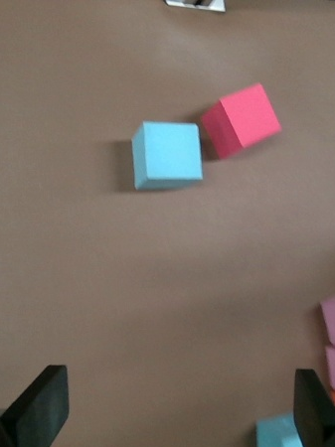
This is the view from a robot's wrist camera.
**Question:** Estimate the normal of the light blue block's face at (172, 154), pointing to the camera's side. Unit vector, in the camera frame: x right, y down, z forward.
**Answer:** [0.28, -0.09, -0.95]

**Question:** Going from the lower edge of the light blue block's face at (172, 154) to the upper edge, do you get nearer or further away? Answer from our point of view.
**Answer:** Further away.

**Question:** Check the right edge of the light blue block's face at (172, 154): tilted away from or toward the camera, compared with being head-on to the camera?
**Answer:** Away from the camera.

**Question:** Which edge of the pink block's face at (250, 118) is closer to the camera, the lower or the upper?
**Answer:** The lower edge.

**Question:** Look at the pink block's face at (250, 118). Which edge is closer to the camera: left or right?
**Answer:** The left edge.

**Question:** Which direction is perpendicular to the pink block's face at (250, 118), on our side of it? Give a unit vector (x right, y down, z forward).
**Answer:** [0.27, -0.09, -0.96]

